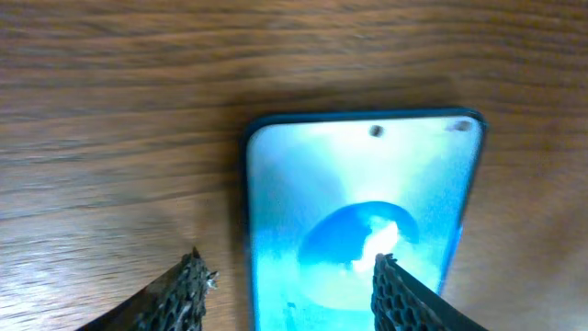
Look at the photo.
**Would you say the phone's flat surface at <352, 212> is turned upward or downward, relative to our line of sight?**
Down.

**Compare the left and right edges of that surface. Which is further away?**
Right.

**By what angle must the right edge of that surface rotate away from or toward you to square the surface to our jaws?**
Turn it 13 deg toward me.

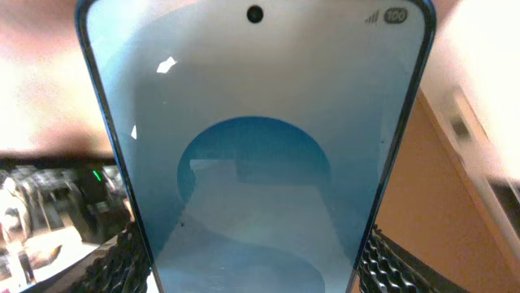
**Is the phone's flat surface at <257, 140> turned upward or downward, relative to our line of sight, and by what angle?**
27 deg down.

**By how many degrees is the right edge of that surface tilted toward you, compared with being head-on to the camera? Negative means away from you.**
1

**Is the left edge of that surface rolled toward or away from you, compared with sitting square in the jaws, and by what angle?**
0 deg.

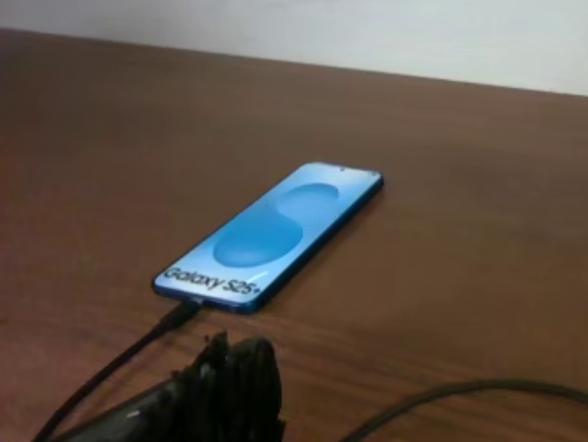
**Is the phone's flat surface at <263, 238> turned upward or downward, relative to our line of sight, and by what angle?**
56 deg up.

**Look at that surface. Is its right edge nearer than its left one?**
Yep.

